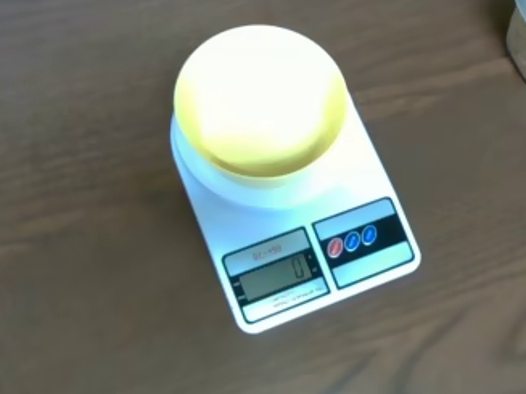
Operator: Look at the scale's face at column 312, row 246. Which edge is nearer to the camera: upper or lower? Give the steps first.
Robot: Normal (right, down, forward): [0.02, -0.31, -0.95]
Result: The lower edge
